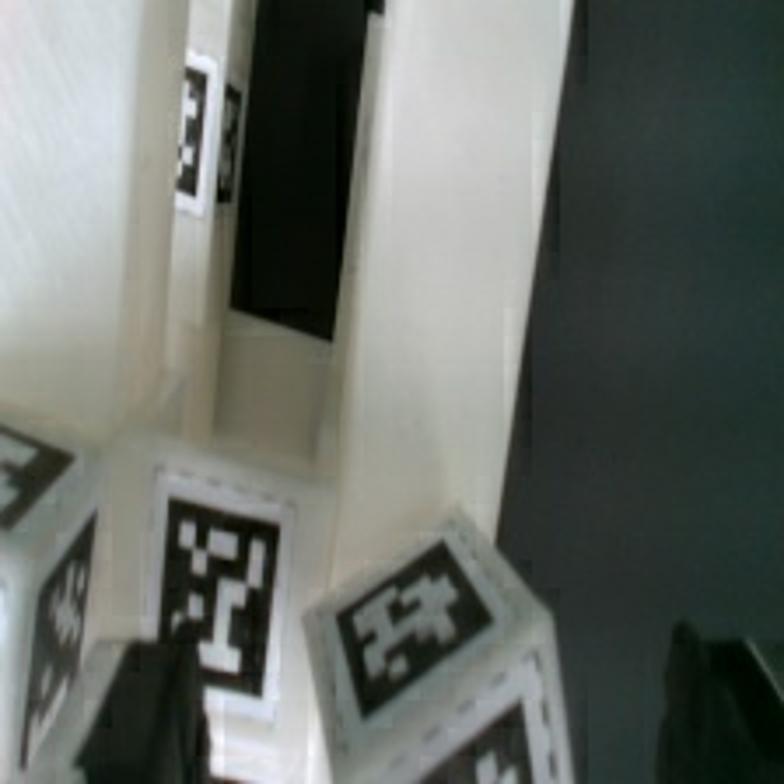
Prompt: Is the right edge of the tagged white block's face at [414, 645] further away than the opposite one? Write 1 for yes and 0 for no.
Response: 0

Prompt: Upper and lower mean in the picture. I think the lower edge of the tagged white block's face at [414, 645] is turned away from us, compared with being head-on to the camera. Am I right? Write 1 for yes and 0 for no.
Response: 0

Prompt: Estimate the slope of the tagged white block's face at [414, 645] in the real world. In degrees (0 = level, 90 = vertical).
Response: 87 degrees

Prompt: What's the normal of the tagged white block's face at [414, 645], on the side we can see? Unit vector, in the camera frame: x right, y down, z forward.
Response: (-0.26, -0.93, -0.27)

